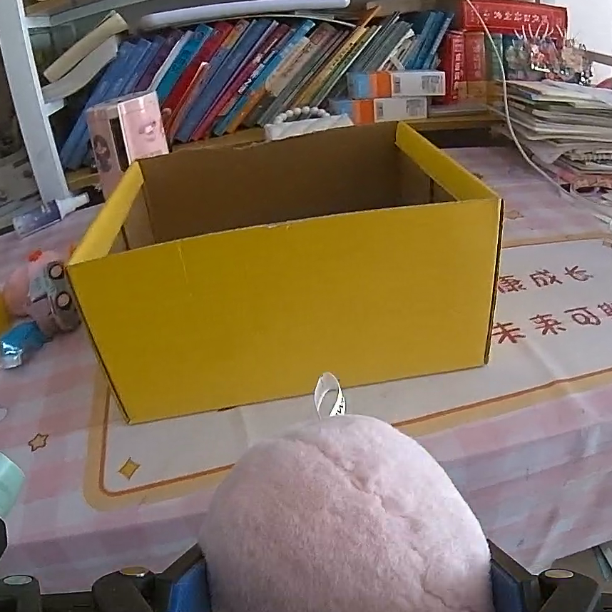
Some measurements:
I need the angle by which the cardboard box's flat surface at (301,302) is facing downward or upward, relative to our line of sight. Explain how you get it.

Normal (right, down, forward): [0.11, 0.52, -0.84]
Result: Downward by 31 deg.

